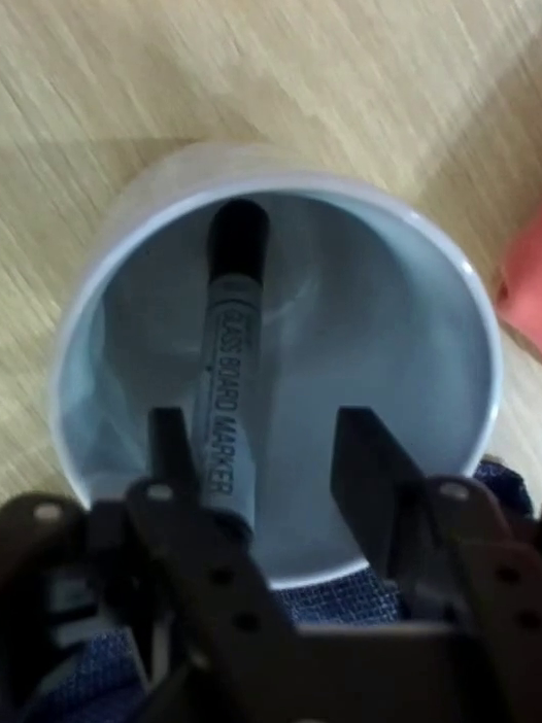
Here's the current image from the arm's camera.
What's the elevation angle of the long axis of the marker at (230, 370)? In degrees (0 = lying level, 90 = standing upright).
65 deg
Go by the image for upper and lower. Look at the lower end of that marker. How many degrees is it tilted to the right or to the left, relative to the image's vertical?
left by 3 deg
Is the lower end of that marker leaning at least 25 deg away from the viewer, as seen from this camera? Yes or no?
no
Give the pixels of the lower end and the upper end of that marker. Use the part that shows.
(222, 540) and (239, 200)
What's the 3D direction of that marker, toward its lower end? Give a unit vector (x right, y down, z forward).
[0.00, 0.71, -0.71]
